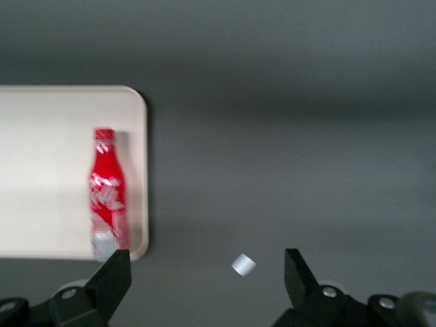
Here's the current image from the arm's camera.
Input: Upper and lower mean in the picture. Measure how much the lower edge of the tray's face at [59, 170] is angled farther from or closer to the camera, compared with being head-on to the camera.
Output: 4° farther from the camera
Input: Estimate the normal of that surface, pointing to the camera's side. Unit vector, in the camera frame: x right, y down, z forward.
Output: (-0.03, 0.04, -1.00)
